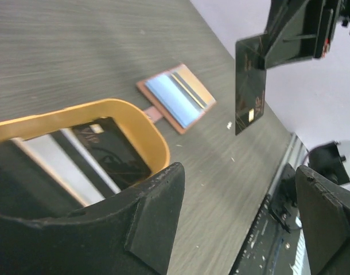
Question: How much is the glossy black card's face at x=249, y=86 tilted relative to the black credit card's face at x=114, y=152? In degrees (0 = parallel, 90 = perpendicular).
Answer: 49°

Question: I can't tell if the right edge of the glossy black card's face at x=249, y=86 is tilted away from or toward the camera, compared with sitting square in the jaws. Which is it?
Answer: away

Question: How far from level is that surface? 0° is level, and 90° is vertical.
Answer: 49°

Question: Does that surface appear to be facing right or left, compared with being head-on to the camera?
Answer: right

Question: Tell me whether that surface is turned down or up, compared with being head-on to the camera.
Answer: down

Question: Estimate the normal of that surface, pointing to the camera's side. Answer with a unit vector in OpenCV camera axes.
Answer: x=0.65, y=0.32, z=-0.69

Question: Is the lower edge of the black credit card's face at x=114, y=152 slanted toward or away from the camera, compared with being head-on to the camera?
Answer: toward

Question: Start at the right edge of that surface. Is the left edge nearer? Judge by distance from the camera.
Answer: yes

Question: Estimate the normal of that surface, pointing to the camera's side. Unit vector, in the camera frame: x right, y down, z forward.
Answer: x=0.58, y=-0.51, z=-0.63

